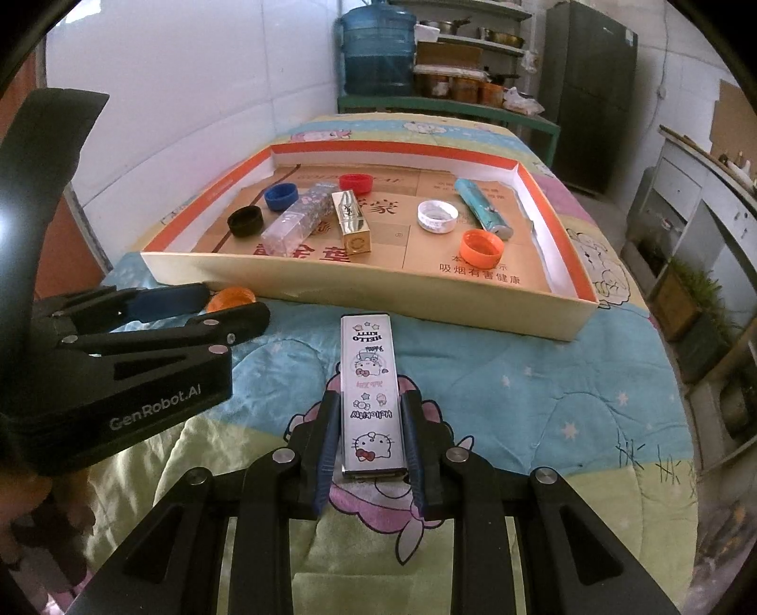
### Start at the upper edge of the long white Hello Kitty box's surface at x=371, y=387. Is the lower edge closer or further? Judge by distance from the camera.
closer

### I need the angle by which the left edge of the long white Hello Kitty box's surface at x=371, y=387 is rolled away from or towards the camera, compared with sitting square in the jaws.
2 degrees away from the camera

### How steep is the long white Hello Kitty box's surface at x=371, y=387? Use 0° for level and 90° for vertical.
1 degree

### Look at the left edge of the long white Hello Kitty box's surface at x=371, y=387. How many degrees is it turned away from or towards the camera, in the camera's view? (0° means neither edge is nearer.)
2 degrees away from the camera

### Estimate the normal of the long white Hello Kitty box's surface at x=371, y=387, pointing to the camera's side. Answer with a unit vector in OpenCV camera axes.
(-0.02, -0.67, -0.75)

